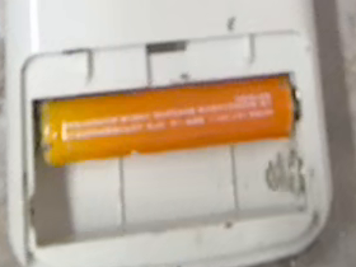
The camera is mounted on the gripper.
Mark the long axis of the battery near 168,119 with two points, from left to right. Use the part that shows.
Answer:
38,136 and 294,103
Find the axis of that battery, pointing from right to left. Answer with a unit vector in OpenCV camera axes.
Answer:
(-0.99, 0.10, -0.03)
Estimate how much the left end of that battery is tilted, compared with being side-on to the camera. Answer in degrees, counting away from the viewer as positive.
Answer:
-1
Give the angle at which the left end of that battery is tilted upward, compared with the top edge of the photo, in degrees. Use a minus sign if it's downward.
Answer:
-7
